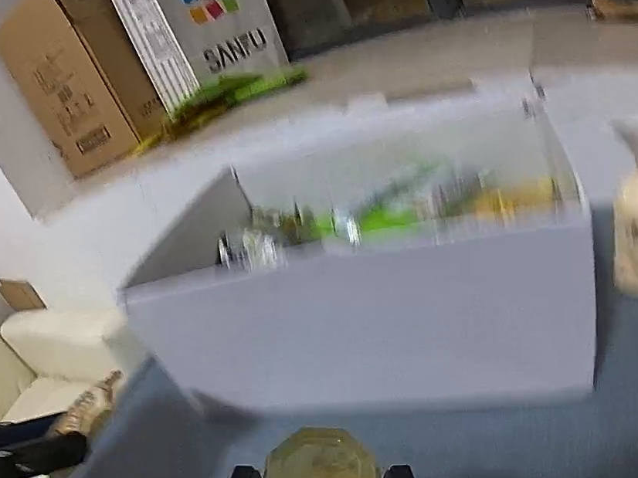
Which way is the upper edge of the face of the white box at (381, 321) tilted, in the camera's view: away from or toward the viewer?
toward the viewer
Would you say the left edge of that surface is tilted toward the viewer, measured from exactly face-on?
no
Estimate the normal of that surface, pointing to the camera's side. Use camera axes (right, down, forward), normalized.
[-0.24, 0.54, -0.81]
